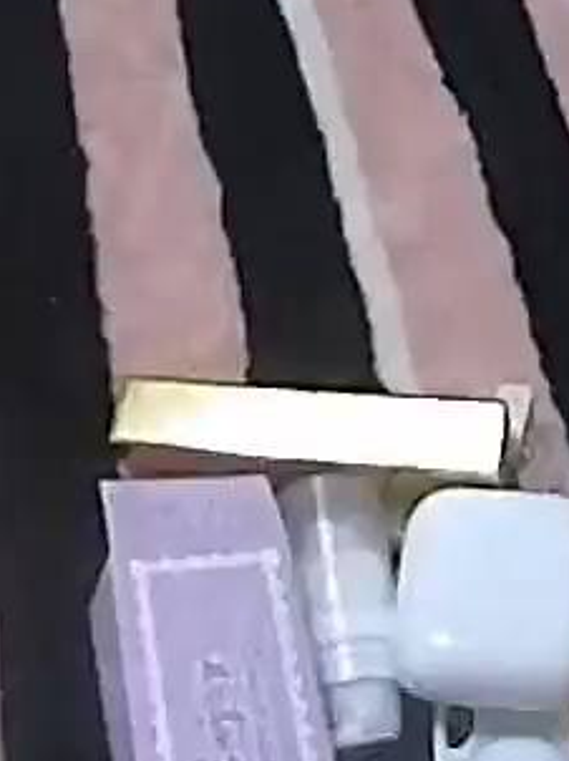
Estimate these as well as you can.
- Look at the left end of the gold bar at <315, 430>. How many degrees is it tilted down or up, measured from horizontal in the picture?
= up by 5 deg
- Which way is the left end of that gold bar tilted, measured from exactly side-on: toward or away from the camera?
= away
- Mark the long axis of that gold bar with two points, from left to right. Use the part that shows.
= <111, 411> and <519, 443>
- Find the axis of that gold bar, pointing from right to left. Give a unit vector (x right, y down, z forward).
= (-0.97, -0.08, 0.23)
